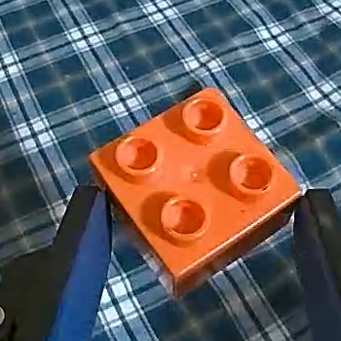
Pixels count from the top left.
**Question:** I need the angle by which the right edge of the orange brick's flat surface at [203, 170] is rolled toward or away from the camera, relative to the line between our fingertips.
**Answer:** Away by 1°.

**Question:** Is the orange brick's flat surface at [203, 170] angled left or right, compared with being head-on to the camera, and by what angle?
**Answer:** Right by 3°.

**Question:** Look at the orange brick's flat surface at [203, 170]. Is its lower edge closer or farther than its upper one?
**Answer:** Closer.

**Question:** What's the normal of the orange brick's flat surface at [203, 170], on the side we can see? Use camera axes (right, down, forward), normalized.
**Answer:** x=0.00, y=-0.43, z=-0.90

